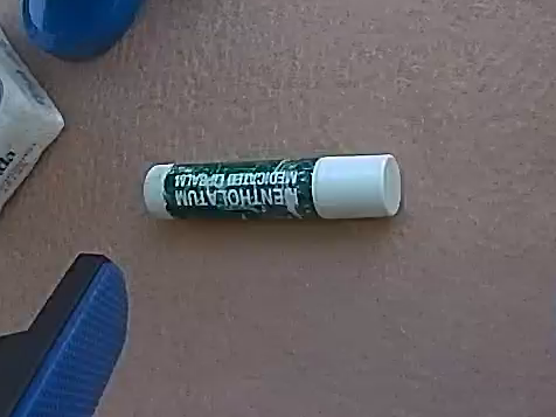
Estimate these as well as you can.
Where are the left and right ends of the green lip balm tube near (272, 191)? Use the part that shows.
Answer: (142, 193) and (402, 187)
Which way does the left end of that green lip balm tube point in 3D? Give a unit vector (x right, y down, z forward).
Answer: x=-0.91, y=0.01, z=0.42
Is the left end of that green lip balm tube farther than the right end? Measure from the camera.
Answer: yes
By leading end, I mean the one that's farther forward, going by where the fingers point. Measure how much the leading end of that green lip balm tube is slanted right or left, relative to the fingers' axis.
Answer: 72° left
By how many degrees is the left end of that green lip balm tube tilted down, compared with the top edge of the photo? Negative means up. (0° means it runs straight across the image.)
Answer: 1
